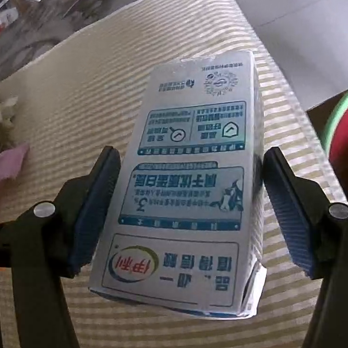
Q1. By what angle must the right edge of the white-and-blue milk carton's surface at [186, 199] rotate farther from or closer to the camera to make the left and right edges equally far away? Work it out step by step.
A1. Normal (right, down, forward): (-0.33, -0.33, -0.88)
Result: Turn it 18° farther from the camera.

